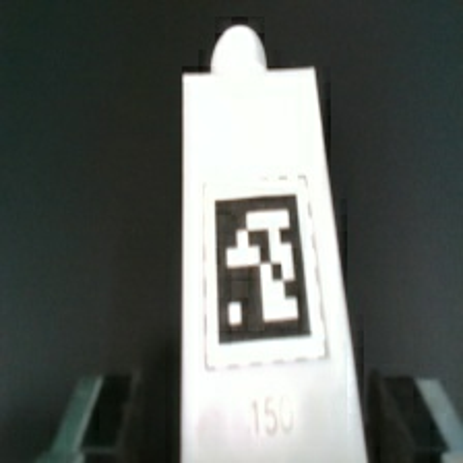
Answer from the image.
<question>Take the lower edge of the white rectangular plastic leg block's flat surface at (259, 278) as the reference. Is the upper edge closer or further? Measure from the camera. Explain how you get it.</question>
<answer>Normal (right, down, forward): x=0.01, y=-0.47, z=-0.88
Result: Further.</answer>
